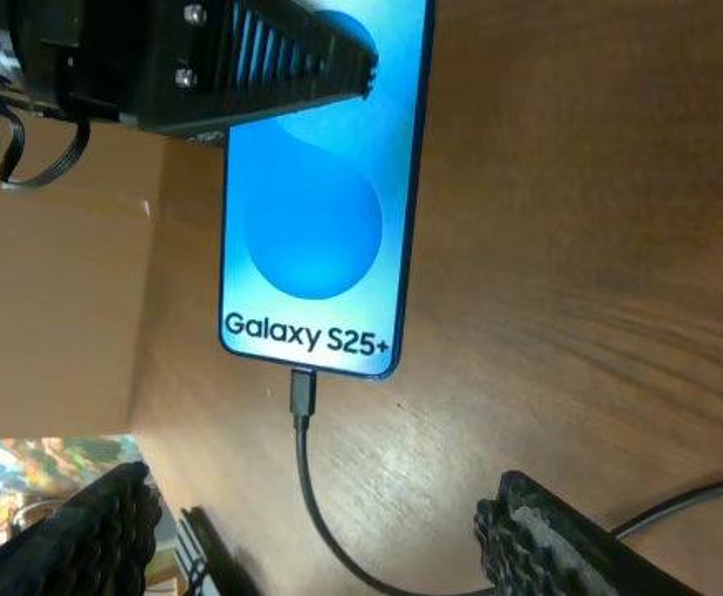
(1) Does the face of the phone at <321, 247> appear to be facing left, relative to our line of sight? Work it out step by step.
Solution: Normal (right, down, forward): x=-0.29, y=0.15, z=-0.95
Result: Yes.
